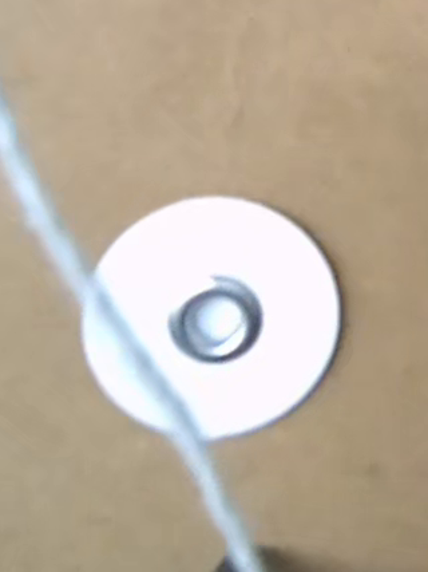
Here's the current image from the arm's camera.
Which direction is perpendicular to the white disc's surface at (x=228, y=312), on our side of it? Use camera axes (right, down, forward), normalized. x=-0.11, y=0.36, z=-0.93
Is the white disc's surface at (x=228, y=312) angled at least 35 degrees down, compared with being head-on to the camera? No.
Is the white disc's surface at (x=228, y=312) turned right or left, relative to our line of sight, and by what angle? Left by 6 degrees.
